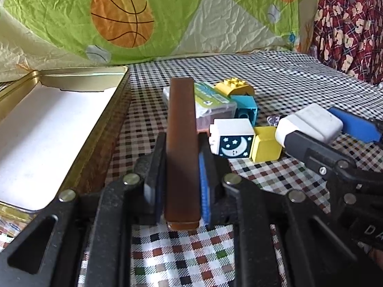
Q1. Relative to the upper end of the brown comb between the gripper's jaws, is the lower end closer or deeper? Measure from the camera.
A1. closer

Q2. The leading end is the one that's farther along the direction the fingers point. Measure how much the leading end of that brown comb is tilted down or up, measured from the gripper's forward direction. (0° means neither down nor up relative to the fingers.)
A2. 31 degrees up

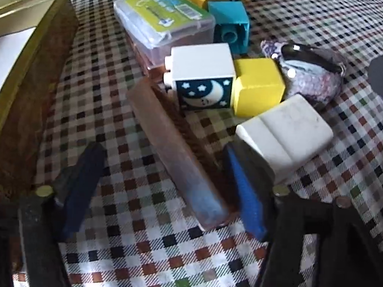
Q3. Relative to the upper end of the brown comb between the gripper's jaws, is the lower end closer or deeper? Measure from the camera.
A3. closer

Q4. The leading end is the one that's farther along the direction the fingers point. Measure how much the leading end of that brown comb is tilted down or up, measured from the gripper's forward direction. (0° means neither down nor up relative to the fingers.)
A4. 27 degrees up

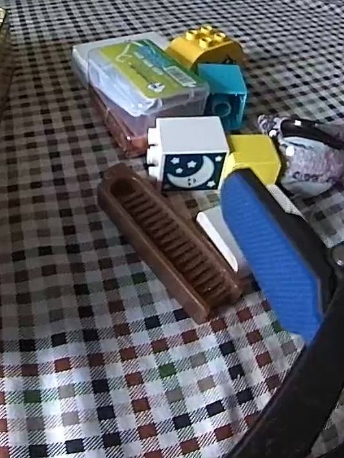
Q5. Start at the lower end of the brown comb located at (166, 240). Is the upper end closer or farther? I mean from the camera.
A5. farther

